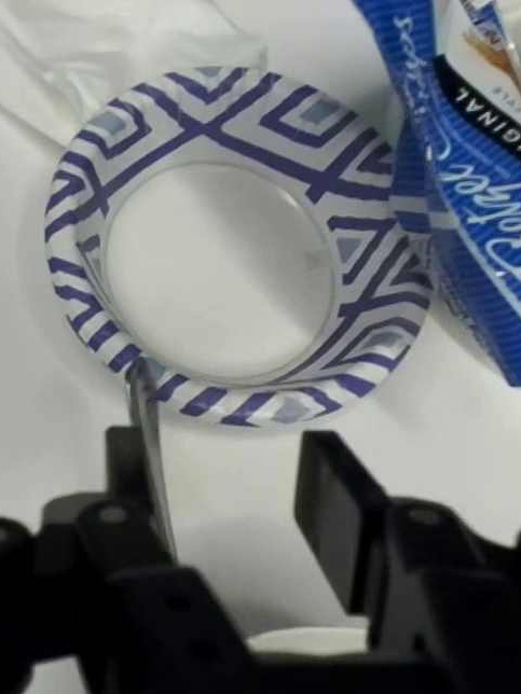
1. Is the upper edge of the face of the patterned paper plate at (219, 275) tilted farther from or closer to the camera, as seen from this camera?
Farther from the camera.
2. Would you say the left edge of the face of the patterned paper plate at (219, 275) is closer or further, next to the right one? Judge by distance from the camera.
Closer.
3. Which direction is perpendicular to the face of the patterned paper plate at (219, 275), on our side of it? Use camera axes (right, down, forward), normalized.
[0.31, -0.35, -0.89]
